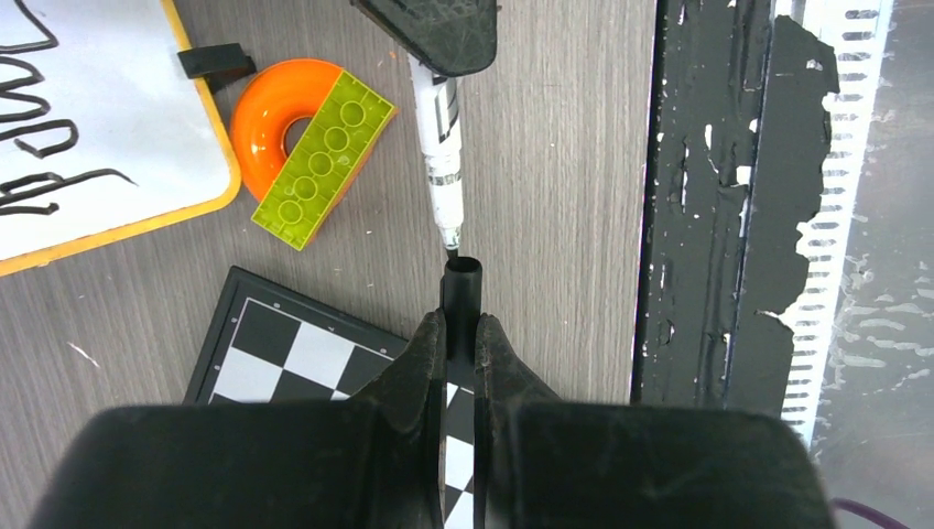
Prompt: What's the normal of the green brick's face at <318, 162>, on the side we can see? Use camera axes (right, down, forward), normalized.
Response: (0.03, 0.24, -0.97)

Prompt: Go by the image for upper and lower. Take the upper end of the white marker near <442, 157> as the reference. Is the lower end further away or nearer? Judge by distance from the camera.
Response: further away

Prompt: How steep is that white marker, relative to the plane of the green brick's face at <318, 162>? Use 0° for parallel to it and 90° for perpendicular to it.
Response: 24 deg

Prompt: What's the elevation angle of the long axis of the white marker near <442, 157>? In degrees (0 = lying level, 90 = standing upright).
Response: 23 deg

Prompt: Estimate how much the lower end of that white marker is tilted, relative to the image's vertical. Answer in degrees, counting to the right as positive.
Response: 7

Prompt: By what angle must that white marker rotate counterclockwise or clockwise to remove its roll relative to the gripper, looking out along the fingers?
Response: turn it 5 deg clockwise

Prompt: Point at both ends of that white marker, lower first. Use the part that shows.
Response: <454, 253> and <428, 53>

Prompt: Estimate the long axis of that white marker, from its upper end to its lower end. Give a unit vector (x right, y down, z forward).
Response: (0.09, 0.78, 0.61)

